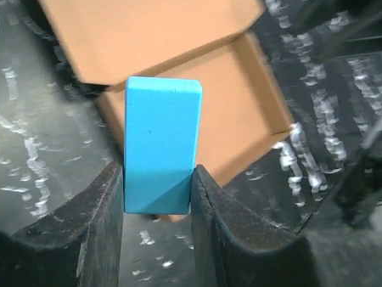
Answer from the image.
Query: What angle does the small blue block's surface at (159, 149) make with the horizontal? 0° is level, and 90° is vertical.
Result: 42°
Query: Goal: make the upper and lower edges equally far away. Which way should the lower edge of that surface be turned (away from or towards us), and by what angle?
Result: turn it 24° towards us
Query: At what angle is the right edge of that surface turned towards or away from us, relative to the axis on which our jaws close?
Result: 3° away
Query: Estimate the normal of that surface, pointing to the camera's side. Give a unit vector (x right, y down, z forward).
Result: [0.12, 0.39, -0.91]
